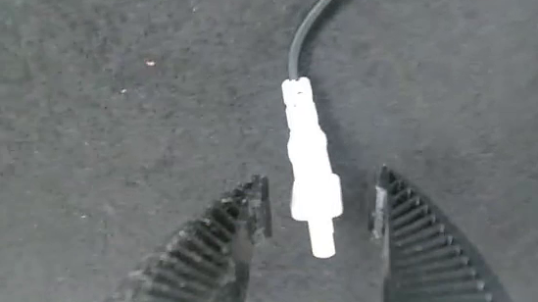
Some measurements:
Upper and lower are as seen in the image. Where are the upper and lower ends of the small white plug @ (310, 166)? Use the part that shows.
(296, 78) and (325, 257)

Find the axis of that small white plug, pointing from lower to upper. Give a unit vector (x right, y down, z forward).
x=-0.16, y=-0.99, z=-0.03

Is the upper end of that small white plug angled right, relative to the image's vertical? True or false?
False

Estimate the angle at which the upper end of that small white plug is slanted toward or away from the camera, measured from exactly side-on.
Toward by 5°

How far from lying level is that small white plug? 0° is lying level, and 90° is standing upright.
25°

